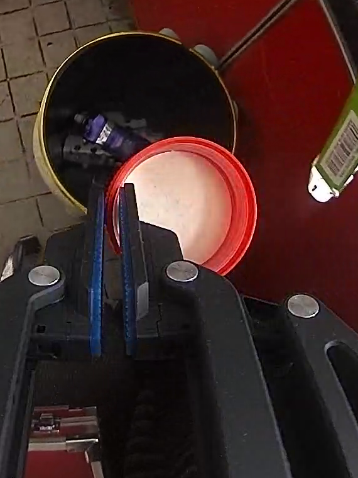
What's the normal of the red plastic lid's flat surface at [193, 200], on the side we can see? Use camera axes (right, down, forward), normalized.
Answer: (0.25, 0.14, -0.96)
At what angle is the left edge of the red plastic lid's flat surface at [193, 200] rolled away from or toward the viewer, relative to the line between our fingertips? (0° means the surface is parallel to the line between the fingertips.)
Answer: 3 degrees toward the viewer
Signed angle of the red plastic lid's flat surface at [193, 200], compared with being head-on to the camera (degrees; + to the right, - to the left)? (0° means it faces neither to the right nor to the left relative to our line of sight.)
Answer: 17
